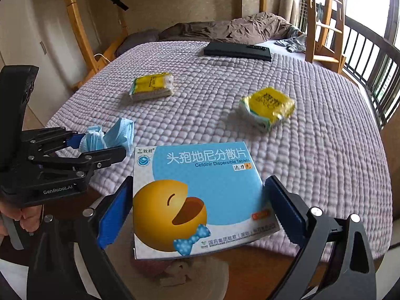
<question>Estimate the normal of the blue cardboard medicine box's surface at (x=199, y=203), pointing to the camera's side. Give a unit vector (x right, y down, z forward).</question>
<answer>(0.13, -0.61, -0.78)</answer>
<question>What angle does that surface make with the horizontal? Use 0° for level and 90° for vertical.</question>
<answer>13°</answer>
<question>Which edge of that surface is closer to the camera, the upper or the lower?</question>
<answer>the lower edge</answer>
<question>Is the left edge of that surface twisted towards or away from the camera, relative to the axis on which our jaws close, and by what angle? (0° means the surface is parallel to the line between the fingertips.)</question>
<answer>8° towards the camera</answer>
